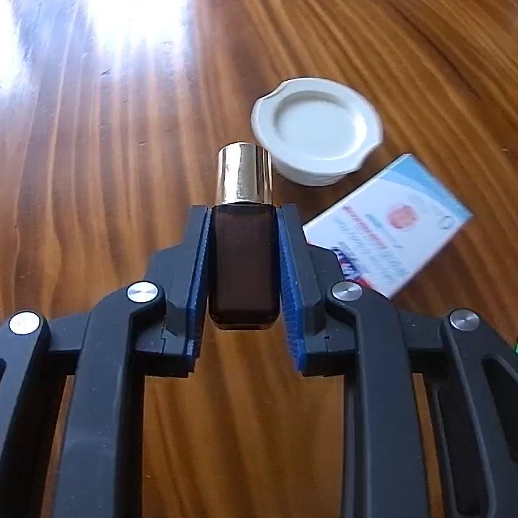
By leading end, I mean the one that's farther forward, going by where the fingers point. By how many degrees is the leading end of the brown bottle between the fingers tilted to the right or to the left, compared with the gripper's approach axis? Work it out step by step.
Ends: upper (247, 142); lower (244, 330)
Axis, lower to upper (right, down, forward): (0.00, -0.95, 0.31)
Fingers: (-0.06, -0.59, 0.81)
Result: 2° to the right
